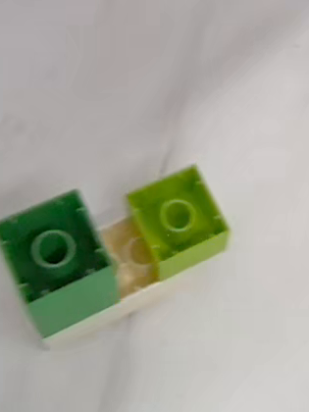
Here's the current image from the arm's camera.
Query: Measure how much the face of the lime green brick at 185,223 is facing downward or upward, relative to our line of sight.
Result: 12 degrees upward
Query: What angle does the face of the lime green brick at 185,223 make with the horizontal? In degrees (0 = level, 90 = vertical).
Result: 14 degrees
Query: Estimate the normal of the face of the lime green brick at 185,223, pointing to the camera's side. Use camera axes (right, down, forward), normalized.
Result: [-0.11, -0.23, -0.97]
